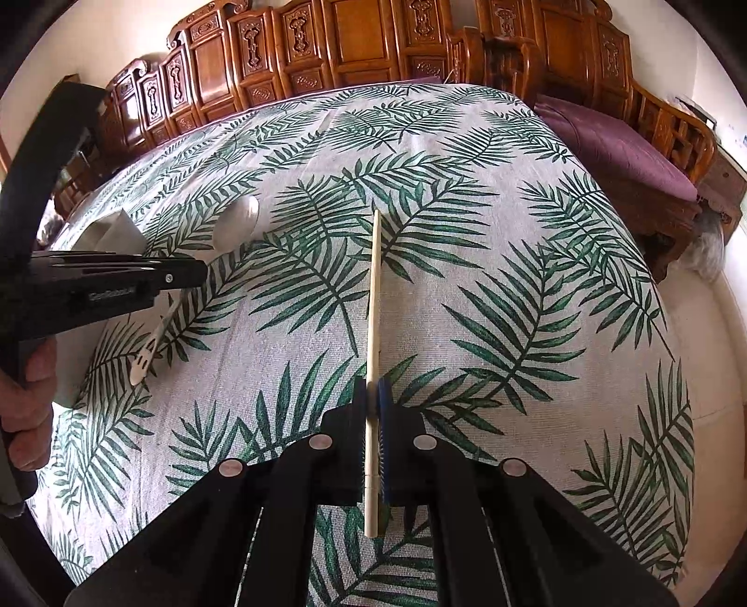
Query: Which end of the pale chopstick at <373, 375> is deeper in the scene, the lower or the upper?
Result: Upper.
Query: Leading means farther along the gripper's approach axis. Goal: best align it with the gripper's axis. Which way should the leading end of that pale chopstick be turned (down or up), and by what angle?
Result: Turn it 45° down.
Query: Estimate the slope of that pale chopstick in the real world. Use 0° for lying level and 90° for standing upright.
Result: 2°.
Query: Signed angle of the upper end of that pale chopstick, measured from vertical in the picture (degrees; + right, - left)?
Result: 1
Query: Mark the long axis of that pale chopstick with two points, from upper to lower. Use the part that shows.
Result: <376, 210> and <370, 537>
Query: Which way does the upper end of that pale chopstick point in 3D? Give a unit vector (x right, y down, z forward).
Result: (0.02, -0.85, 0.53)
